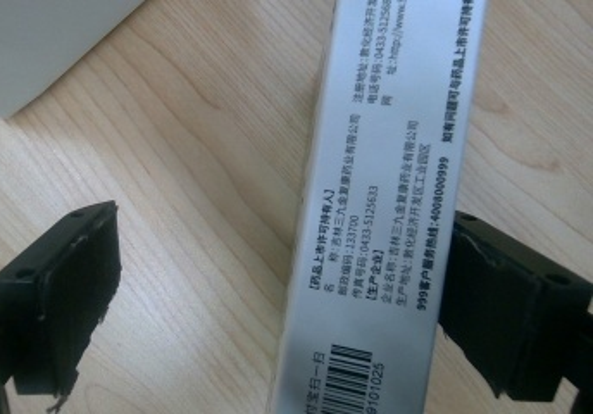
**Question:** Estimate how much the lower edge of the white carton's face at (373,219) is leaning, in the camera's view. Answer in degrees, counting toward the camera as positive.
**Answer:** 1

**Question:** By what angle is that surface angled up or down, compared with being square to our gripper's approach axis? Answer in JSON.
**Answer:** {"direction": "up", "degrees": 20}

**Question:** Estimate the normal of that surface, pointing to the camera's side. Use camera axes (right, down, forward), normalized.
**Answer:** [0.01, -0.04, -1.00]

